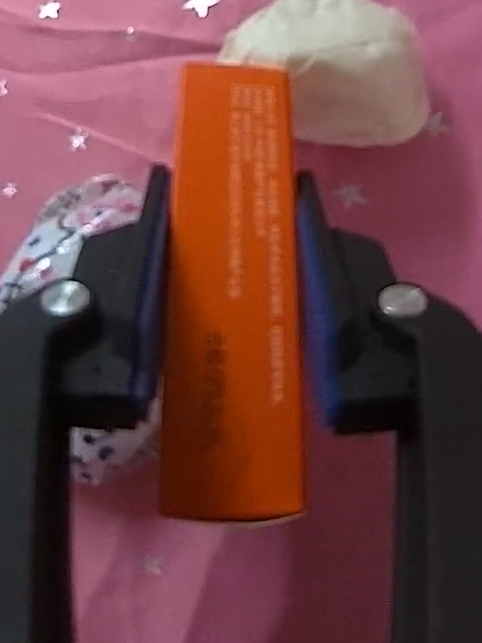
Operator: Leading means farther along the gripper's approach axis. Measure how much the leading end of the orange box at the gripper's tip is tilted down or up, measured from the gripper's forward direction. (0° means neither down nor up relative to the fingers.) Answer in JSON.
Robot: {"direction": "up", "degrees": 34}
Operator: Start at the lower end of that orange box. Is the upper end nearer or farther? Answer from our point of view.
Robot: farther
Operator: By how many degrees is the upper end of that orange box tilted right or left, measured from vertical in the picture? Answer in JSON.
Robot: {"direction": "right", "degrees": 1}
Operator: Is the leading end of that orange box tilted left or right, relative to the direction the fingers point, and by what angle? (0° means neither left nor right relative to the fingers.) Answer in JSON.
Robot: {"direction": "right", "degrees": 1}
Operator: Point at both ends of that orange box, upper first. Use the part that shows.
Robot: (236, 62) and (231, 522)
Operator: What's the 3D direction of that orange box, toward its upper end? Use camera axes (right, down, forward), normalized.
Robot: x=0.01, y=-0.97, z=0.26
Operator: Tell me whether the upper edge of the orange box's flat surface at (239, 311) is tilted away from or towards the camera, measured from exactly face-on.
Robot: away
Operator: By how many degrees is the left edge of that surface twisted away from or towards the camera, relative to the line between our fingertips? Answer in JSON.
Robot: {"direction": "towards", "degrees": 4}
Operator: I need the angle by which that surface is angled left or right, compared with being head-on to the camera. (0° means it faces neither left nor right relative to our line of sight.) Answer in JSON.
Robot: {"direction": "right", "degrees": 5}
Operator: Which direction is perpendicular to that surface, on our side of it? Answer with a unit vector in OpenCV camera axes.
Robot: x=0.08, y=-0.26, z=-0.96
